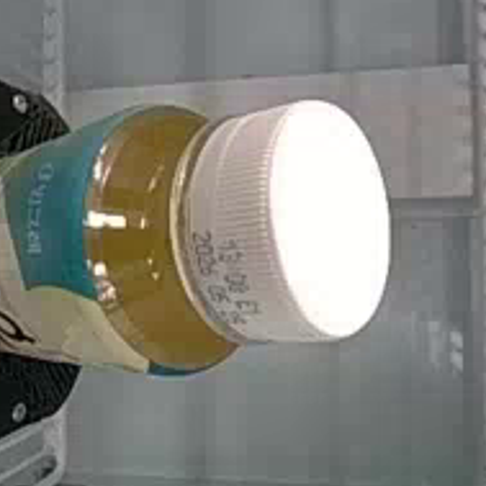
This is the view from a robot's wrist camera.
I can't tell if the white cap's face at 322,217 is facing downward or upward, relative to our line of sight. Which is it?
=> up
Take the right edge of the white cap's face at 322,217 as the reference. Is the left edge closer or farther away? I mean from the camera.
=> closer
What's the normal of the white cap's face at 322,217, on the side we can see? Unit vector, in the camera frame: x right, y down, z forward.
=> x=0.70, y=-0.11, z=-0.70
